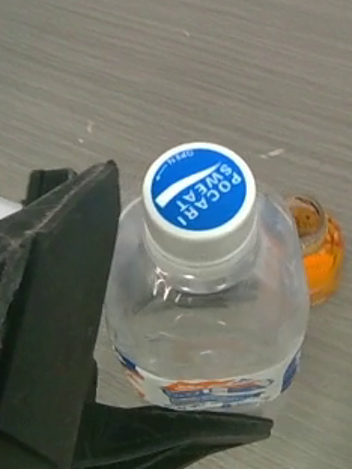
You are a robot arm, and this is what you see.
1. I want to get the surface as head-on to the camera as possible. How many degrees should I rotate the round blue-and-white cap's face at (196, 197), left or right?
0°
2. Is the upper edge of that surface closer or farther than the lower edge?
Farther
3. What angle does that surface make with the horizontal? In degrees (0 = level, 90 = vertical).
12°
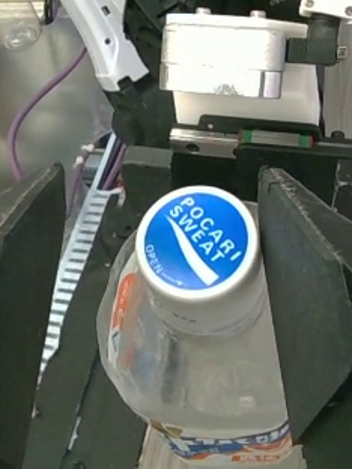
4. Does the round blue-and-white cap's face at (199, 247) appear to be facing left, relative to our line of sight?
Yes
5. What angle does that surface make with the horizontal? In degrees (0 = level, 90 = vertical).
8°
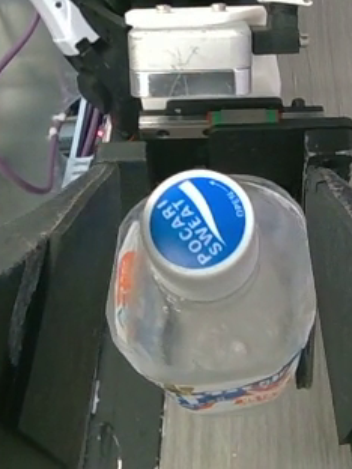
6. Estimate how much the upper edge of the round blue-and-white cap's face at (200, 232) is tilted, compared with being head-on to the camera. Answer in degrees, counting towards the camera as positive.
-4
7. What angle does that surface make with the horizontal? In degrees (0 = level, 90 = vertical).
21°
